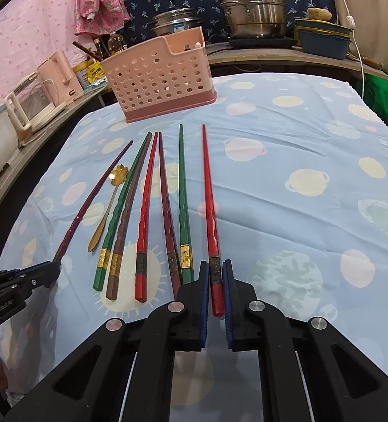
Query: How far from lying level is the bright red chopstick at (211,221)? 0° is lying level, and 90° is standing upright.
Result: 2°.
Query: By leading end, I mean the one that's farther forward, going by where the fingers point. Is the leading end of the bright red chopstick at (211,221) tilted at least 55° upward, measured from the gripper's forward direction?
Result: No.
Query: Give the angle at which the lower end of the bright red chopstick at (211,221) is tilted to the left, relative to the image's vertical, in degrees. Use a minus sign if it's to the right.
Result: -5
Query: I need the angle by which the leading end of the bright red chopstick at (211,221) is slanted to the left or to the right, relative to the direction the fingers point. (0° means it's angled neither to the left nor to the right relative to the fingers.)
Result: 6° left.
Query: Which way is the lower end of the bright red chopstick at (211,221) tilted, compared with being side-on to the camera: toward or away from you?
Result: Toward.
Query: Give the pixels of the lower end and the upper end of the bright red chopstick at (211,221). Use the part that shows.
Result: (220,317) and (202,124)
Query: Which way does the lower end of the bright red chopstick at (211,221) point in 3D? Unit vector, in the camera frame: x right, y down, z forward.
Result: [0.02, 0.76, -0.65]
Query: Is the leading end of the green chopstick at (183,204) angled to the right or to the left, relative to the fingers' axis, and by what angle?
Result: 10° left.
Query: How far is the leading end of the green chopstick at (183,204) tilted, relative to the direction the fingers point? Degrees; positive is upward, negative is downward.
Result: 37
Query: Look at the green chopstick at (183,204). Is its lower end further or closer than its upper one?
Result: Closer.
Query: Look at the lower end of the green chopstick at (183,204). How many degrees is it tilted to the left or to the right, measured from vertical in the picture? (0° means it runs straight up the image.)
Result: 3° right.
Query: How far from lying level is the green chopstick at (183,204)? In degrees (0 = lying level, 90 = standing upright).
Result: 1°.
